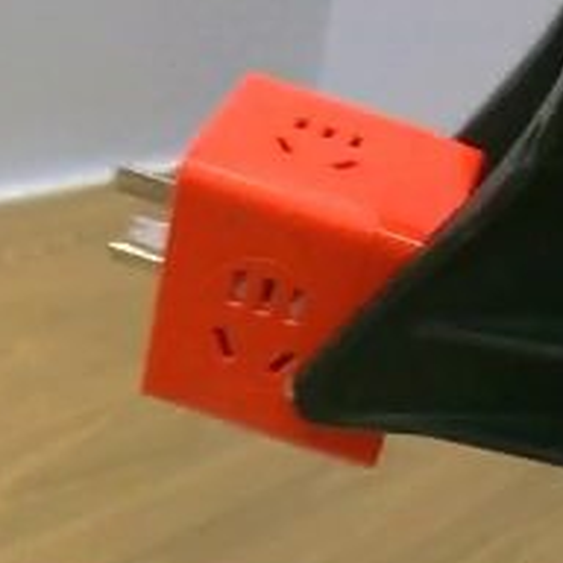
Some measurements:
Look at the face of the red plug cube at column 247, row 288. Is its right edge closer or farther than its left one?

closer

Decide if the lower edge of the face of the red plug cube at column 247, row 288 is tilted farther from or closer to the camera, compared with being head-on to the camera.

farther from the camera

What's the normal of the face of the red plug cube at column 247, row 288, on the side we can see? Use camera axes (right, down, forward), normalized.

(-0.28, 0.38, -0.88)

